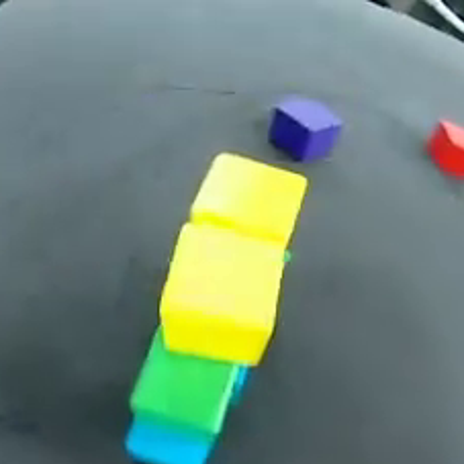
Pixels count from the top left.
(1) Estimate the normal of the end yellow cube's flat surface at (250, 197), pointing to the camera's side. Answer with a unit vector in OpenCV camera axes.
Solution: x=0.10, y=-0.60, z=-0.79
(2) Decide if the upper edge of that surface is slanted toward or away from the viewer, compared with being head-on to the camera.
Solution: Away.
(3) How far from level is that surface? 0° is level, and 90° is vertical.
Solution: 1 deg.
